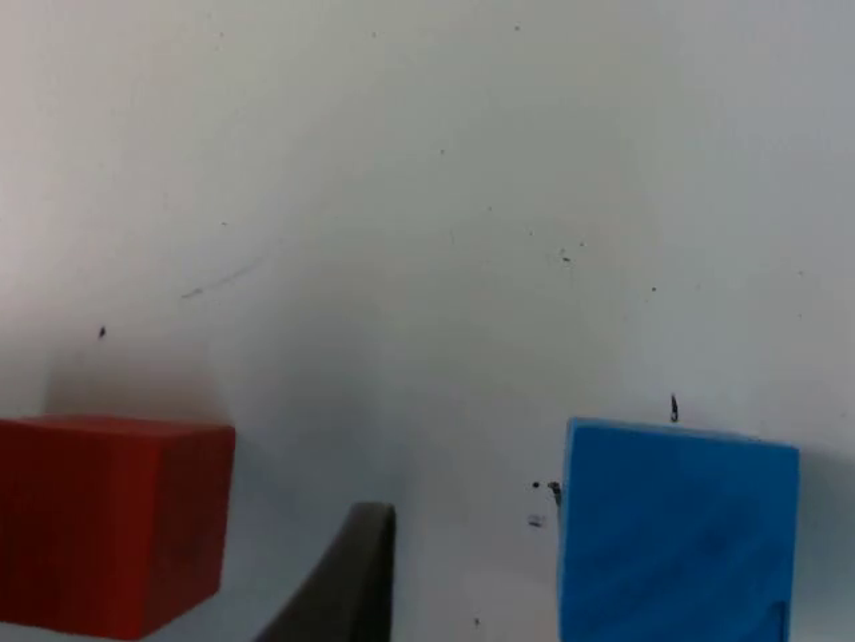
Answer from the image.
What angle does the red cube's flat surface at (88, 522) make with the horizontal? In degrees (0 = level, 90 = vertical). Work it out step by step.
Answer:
Normal (right, down, forward): (-0.13, -0.14, -0.98)
Up: (-0.14, -0.13, -0.98)
Result: 1 degree.
